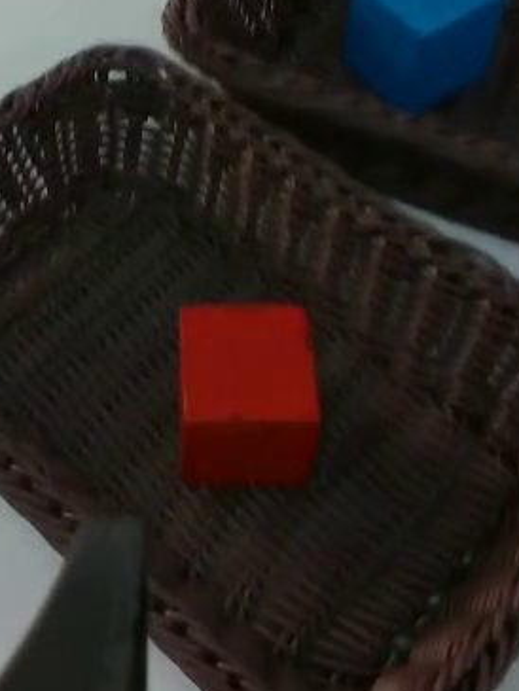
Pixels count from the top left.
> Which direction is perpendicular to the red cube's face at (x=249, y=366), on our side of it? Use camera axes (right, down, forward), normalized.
(0.06, -0.53, -0.84)
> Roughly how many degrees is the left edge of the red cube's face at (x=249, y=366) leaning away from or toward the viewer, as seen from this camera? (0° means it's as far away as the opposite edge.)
Toward by 3 deg.
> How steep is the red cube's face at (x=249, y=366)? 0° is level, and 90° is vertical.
2 deg.
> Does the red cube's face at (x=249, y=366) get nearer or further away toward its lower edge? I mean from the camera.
Nearer.
